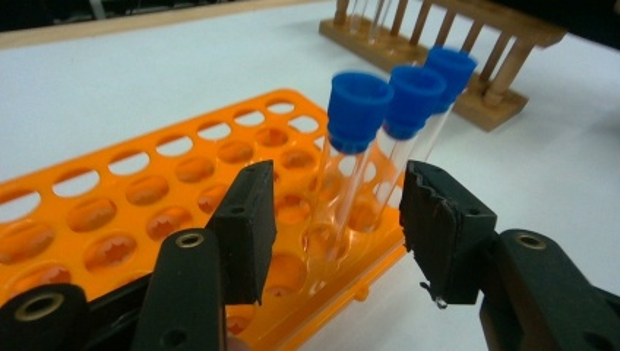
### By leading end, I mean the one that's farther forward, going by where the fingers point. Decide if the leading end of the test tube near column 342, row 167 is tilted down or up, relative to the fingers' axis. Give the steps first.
Ends: lower column 321, row 259; upper column 363, row 73
Axis, upper to lower (right, down, forward): (-0.07, 0.64, 0.76)
Fingers: (0.00, -0.30, 0.95)
Result: down

